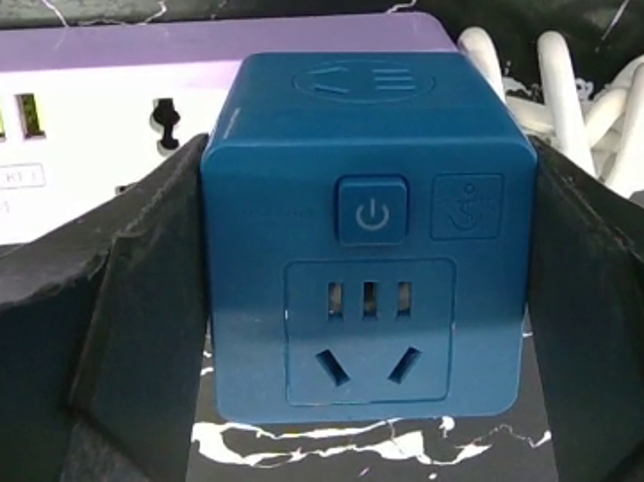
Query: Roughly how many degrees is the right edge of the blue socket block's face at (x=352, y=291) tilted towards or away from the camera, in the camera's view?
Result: away by 4 degrees
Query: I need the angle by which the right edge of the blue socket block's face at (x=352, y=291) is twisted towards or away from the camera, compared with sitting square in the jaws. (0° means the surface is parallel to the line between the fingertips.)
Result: away by 5 degrees
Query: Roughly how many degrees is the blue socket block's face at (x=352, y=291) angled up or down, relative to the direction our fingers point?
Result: up by 38 degrees
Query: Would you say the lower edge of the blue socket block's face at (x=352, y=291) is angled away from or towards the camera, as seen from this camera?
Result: away
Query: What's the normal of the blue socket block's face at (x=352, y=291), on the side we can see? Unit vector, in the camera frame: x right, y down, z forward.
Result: [0.01, 0.44, -0.90]
